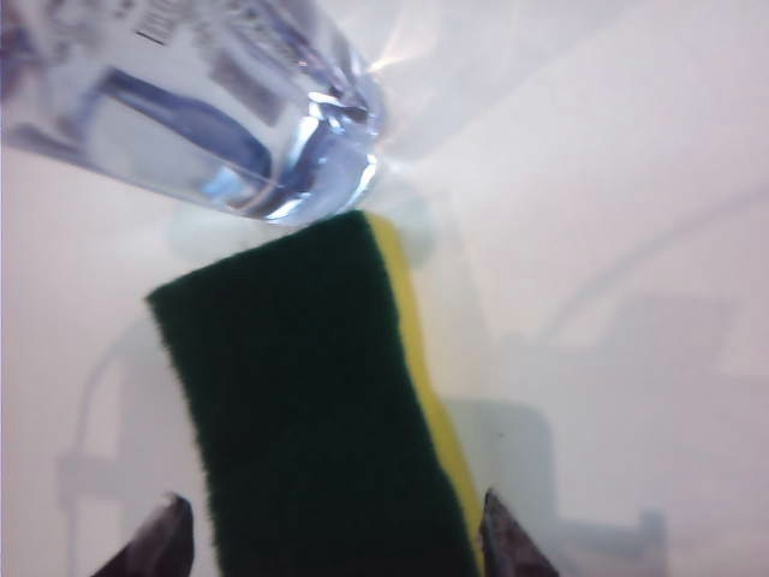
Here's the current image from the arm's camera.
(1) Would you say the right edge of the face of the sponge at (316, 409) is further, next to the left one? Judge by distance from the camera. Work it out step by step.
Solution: Normal (right, down, forward): (-0.32, -0.02, -0.95)
Result: Nope.
